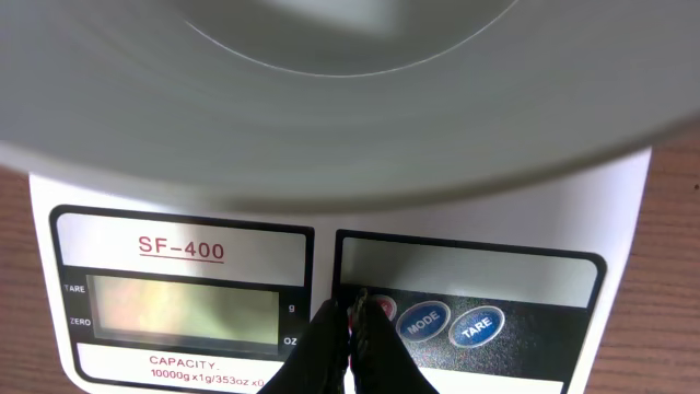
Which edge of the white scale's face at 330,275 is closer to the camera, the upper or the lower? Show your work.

Normal (right, down, forward): [-0.05, 0.26, -0.97]
Result: The upper edge

